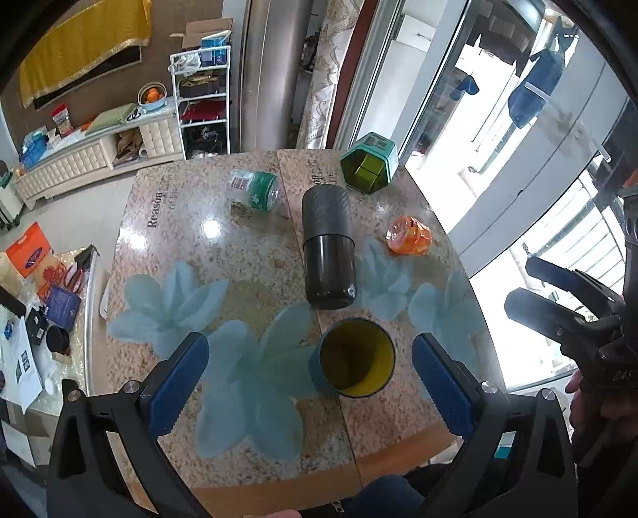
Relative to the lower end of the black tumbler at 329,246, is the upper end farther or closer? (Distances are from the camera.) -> Farther
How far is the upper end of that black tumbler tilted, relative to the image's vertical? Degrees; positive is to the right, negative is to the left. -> -5
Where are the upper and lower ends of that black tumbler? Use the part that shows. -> 323,184 and 335,309
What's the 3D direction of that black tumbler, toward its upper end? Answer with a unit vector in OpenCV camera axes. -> x=-0.06, y=-0.92, z=0.39
